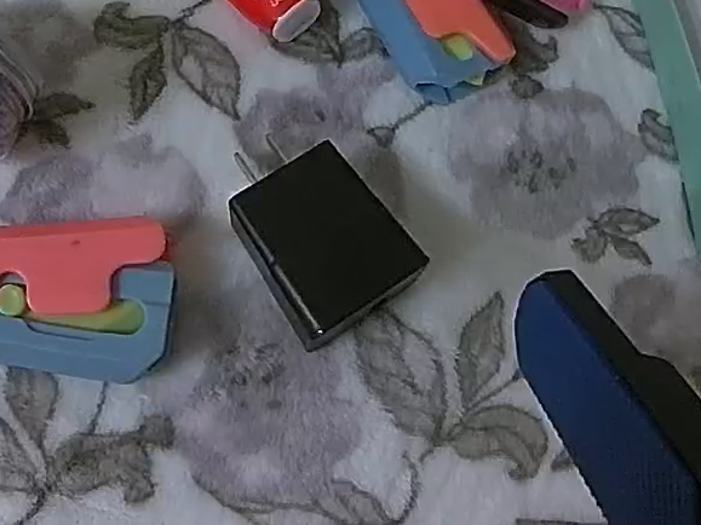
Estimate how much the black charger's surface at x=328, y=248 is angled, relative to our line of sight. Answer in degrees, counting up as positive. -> 16
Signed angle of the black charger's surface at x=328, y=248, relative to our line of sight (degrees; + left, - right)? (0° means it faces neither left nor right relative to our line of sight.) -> -6
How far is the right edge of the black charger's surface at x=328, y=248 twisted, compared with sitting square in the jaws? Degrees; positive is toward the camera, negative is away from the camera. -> 5
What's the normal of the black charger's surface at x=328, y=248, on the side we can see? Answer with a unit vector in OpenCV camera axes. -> [0.12, -0.25, -0.96]
